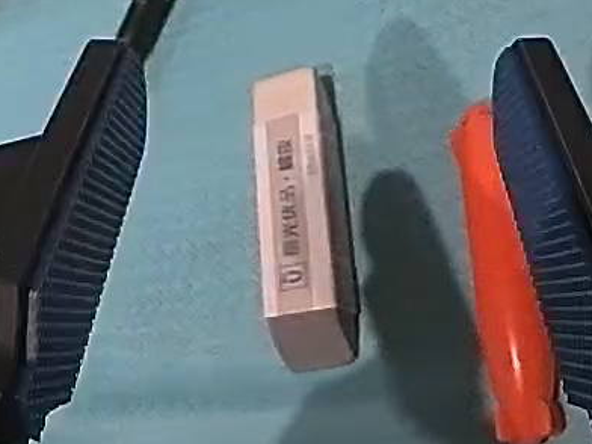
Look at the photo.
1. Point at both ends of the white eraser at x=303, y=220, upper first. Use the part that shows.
x=291, y=70 and x=316, y=370
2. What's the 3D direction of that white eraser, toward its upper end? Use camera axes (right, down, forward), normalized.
[-0.07, -0.96, 0.29]
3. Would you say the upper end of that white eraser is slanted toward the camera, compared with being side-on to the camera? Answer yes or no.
no
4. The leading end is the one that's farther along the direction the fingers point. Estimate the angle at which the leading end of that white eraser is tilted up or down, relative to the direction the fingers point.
up by 34 degrees
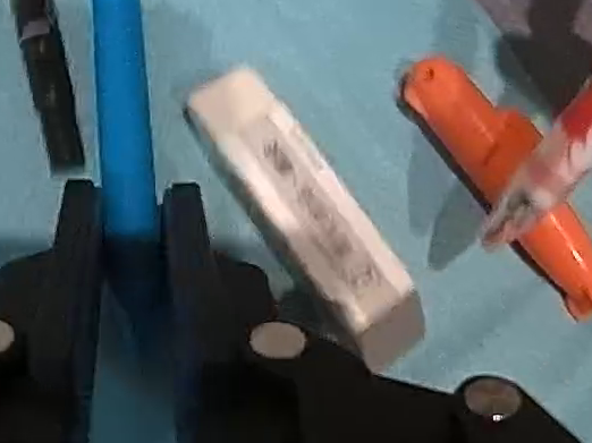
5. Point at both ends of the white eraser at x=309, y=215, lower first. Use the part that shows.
x=405, y=354 and x=210, y=76
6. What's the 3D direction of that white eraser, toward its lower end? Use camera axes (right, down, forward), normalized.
[0.57, 0.82, -0.09]
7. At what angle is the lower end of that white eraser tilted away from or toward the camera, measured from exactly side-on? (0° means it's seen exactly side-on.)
toward by 5 degrees
